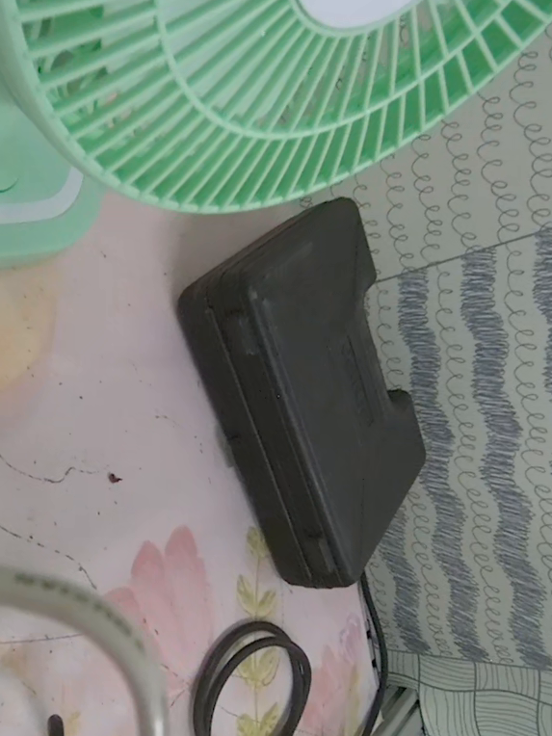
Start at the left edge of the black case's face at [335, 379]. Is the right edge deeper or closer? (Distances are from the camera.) deeper
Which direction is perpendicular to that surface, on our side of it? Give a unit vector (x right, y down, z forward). x=0.83, y=-0.16, z=-0.54
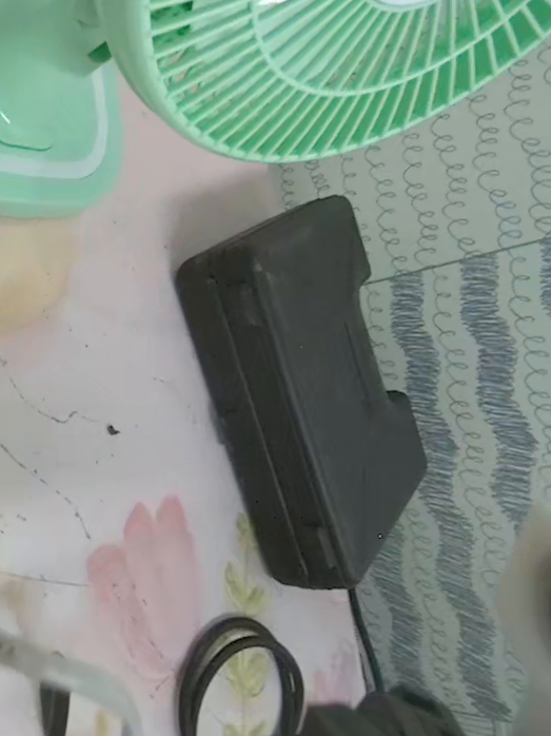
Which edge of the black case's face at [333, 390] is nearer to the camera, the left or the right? left
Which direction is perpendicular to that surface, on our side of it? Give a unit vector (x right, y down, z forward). x=0.87, y=-0.15, z=-0.47
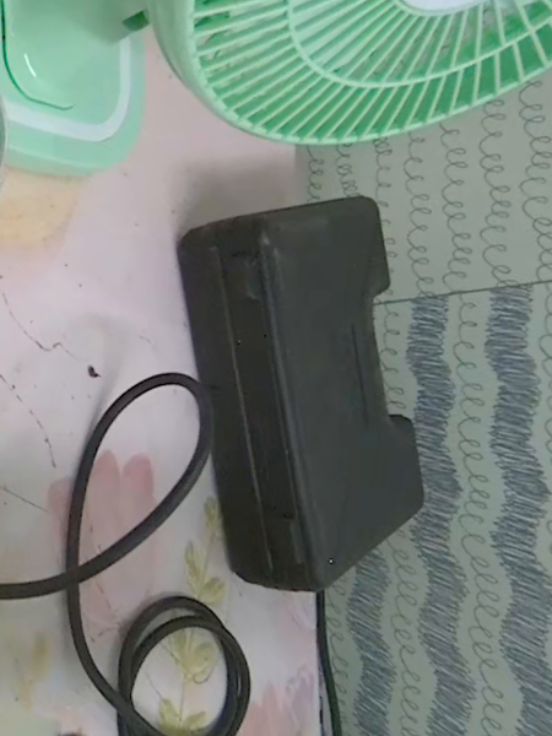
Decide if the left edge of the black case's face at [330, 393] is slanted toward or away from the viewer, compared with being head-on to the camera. toward
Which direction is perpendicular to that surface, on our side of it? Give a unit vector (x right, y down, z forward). x=0.88, y=-0.06, z=-0.48
